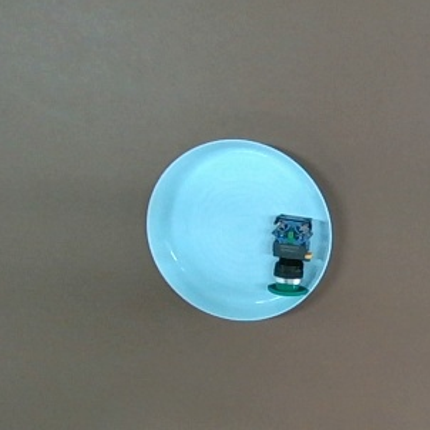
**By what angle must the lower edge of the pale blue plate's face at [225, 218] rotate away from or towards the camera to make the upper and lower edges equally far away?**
turn it 10° towards the camera

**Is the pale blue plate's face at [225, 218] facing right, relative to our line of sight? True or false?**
false

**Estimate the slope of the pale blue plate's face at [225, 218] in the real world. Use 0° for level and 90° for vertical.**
1°

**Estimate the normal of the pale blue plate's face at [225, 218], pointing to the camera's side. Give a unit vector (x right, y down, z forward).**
[-0.32, 0.15, -0.93]

